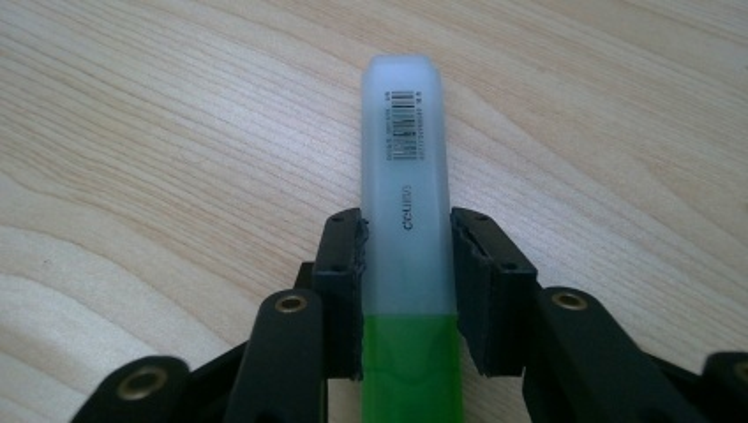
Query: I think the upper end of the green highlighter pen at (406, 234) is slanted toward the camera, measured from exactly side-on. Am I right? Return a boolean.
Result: False
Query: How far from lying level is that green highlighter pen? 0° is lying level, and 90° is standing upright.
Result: 0°
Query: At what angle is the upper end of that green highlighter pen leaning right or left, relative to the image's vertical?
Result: 1° left
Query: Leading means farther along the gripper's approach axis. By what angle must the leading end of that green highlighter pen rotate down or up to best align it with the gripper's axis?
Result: Turn it 53° down
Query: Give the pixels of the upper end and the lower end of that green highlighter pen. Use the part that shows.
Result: (403, 55) and (409, 422)
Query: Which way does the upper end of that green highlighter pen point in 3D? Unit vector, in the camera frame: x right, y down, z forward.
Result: x=0.01, y=-0.95, z=0.33
